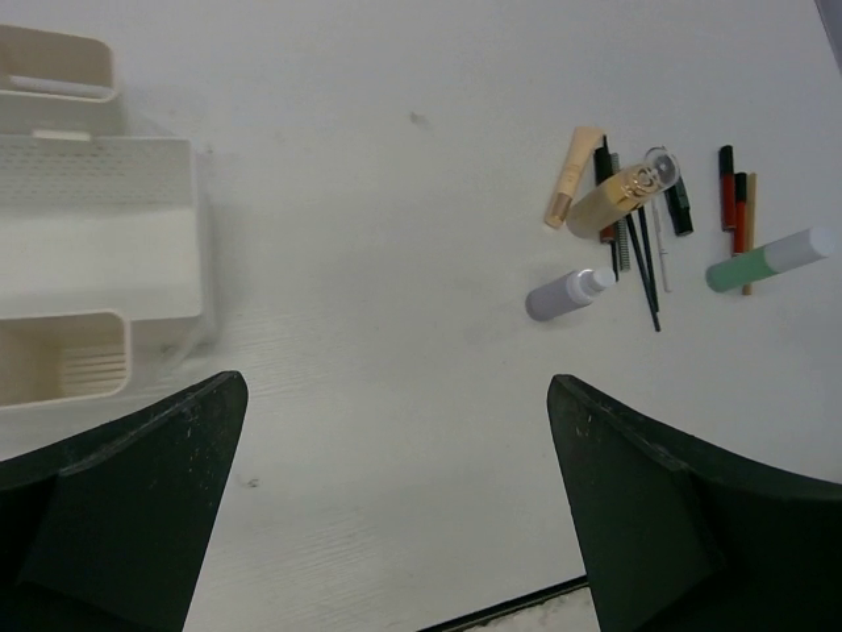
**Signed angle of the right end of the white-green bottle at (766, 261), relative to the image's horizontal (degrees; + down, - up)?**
-20

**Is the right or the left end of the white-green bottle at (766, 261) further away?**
left

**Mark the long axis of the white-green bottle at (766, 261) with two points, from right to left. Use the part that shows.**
(833, 237) and (707, 283)

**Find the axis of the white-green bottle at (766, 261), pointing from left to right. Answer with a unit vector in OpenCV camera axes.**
(0.27, -0.23, -0.94)

